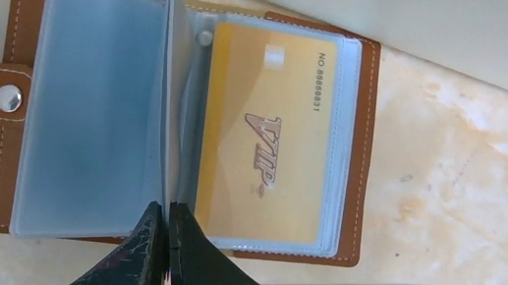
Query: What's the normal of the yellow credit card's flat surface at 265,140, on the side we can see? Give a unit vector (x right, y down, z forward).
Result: x=0.40, y=0.00, z=-0.91
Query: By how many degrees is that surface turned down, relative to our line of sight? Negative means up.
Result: 0
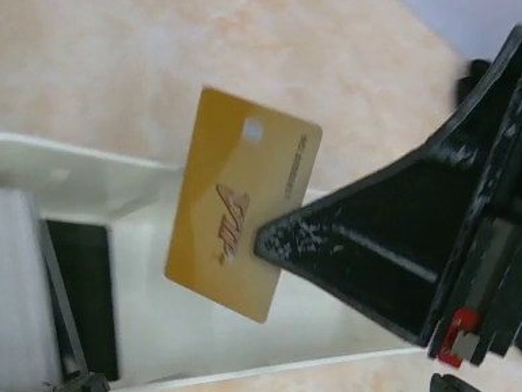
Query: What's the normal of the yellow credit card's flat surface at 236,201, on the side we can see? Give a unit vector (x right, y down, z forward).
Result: x=-0.40, y=0.09, z=-0.91
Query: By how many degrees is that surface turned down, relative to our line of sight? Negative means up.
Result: 7
